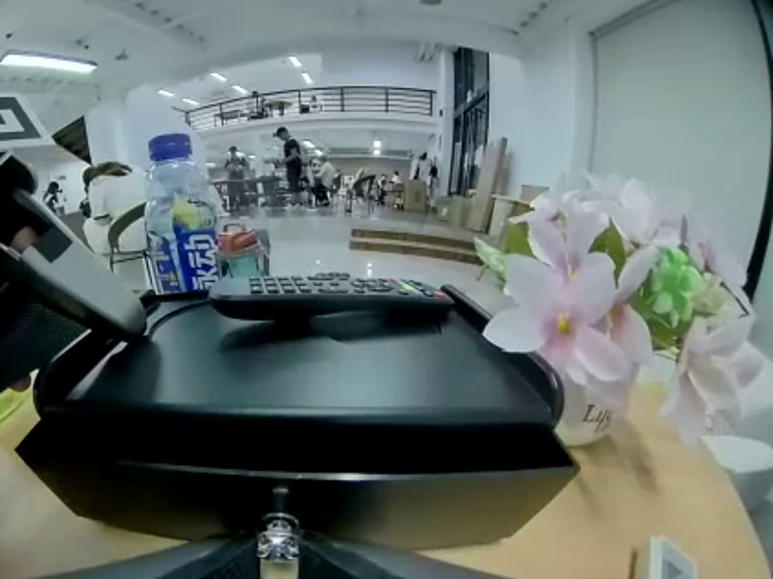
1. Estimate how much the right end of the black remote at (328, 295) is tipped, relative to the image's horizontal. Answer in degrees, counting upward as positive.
1
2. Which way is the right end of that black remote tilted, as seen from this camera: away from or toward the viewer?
Away from the viewer
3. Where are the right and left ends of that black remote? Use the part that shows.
(452, 297) and (210, 301)
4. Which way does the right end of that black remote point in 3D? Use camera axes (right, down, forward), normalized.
[0.89, 0.02, 0.46]
